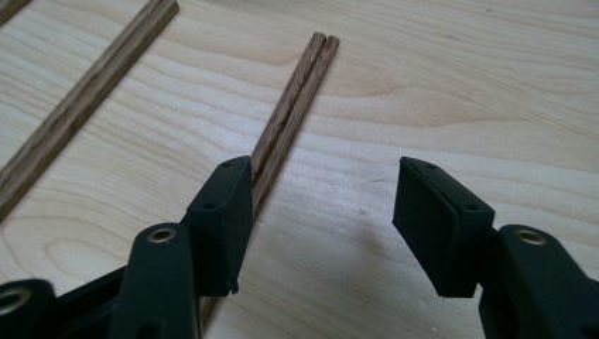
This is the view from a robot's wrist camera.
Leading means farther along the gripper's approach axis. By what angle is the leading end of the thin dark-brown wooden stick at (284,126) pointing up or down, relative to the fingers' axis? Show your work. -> Ends: upper (326,32); lower (244,214)
Axis, lower to upper (right, down, forward): x=0.34, y=-0.85, z=0.40
Fingers: x=-0.01, y=-0.31, z=0.95
Result: Up by 47°
